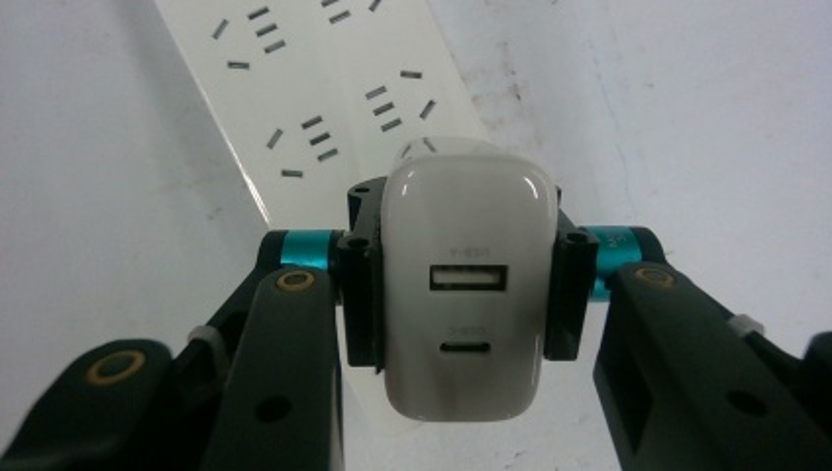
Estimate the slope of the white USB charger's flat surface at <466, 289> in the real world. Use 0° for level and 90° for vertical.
11 degrees
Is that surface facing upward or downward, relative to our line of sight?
down
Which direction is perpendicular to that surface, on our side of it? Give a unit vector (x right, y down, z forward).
(0.00, 0.24, -0.97)
